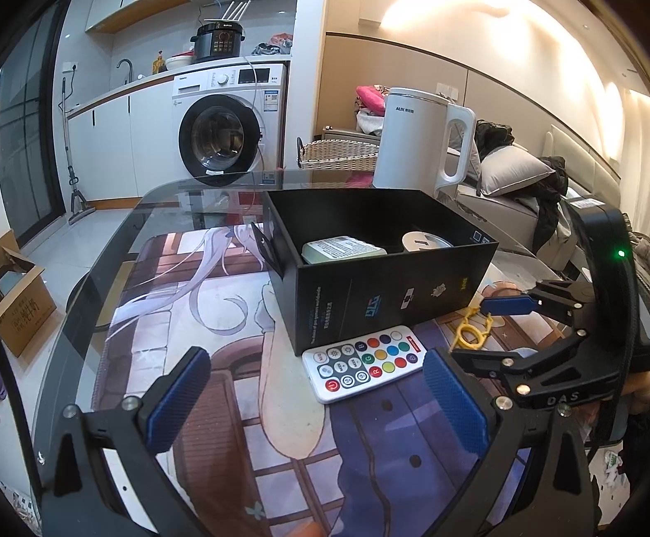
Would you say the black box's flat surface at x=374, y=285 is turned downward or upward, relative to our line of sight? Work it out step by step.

Normal (right, down, forward): (0.35, 0.55, -0.75)
Result: down

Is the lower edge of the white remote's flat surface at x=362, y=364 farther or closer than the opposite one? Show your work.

Normal (right, down, forward): (0.09, -0.81, -0.58)
Result: closer

